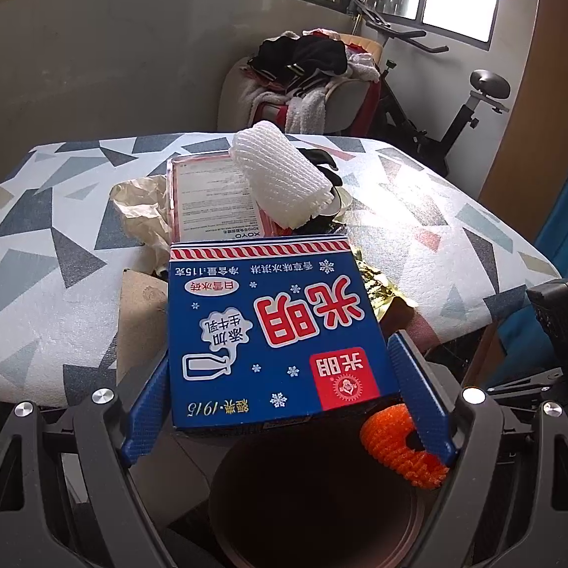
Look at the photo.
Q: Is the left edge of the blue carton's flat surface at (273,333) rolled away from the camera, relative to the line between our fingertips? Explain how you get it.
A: Normal (right, down, forward): x=0.15, y=-0.55, z=-0.82
Line between the fingertips: x=1.00, y=0.01, z=0.00
Result: no
